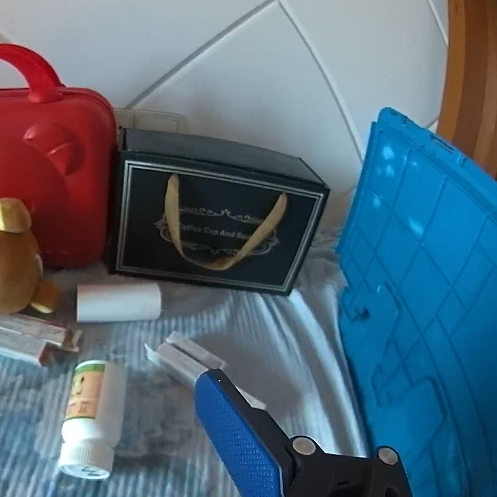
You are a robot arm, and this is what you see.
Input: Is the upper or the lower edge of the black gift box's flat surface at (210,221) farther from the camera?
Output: lower
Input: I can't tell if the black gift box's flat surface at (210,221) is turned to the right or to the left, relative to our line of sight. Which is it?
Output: right
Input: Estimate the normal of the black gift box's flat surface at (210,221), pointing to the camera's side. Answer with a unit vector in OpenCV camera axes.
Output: (0.20, 0.56, -0.80)
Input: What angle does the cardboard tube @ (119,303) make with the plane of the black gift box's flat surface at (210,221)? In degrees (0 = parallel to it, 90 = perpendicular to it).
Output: 13 deg
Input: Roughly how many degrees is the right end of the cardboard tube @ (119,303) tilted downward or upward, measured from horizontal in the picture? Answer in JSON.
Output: {"direction": "up", "degrees": 2}
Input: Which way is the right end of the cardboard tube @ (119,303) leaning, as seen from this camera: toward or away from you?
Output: away
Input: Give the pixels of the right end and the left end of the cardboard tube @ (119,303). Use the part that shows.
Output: (161,301) and (77,304)
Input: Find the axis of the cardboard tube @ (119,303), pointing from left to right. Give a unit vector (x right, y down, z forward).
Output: (0.87, -0.01, 0.49)
